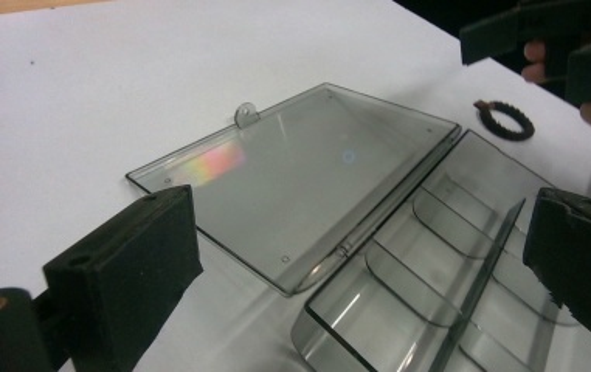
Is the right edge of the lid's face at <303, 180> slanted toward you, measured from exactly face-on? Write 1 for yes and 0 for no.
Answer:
0
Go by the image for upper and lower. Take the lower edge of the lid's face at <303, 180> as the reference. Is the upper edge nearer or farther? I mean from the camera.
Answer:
Farther.
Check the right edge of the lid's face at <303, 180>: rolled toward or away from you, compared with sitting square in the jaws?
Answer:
Away from me.
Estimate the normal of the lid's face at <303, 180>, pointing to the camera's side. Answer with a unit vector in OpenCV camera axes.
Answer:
[0.20, -0.63, -0.75]
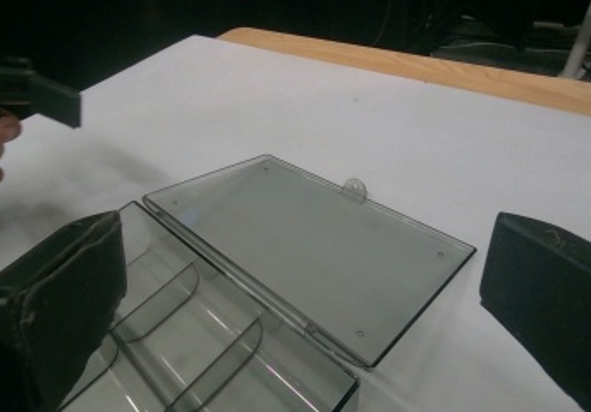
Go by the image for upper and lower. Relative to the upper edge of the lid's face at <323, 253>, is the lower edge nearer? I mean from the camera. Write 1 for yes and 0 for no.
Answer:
1
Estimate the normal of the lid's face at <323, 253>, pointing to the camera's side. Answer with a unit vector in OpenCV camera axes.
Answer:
[-0.11, -0.71, -0.69]
